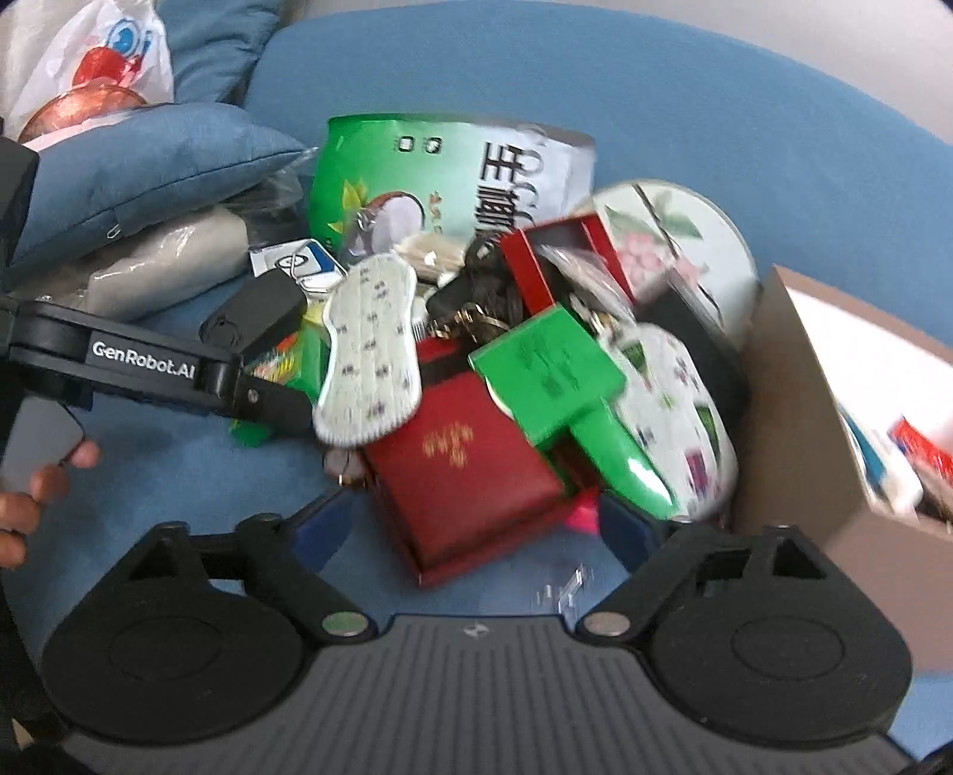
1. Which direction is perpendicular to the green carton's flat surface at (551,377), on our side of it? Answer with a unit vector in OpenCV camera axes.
[-0.14, -0.49, -0.86]
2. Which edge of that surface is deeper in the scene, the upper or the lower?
upper
